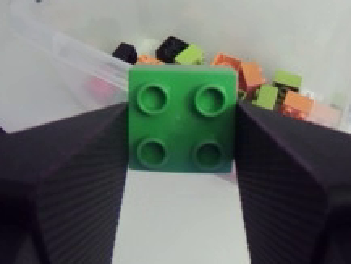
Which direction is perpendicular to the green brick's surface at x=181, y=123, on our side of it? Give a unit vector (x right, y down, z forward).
(-0.05, 0.28, -0.96)
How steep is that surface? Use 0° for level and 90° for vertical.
43 degrees.
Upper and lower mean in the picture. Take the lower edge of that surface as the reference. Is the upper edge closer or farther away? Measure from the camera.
Closer.
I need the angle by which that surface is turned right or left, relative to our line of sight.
Left by 2 degrees.
